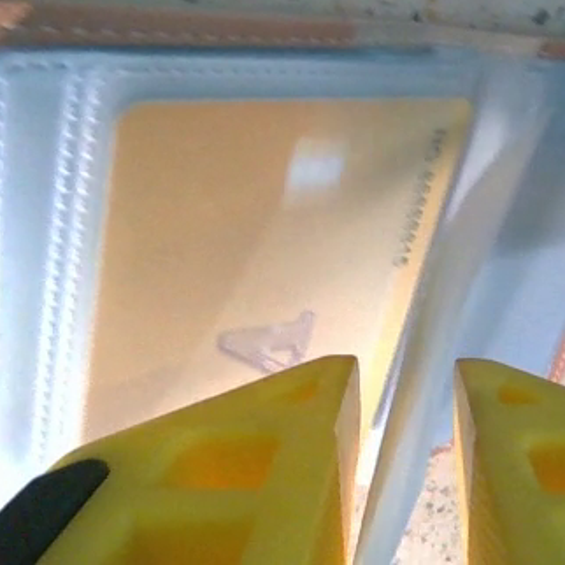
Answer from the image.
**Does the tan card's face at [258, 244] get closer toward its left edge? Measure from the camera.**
Yes

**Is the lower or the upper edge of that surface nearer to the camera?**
Upper

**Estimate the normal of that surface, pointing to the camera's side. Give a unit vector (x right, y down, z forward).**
(0.50, 0.54, -0.68)

